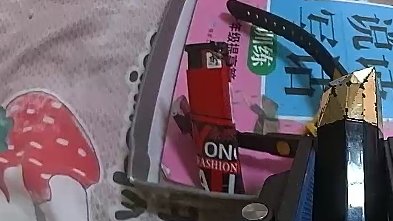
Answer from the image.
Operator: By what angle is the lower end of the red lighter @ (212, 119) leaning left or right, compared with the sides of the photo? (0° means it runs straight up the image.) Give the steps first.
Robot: Ends: lower (222, 195); upper (207, 42)
Result: 6° right
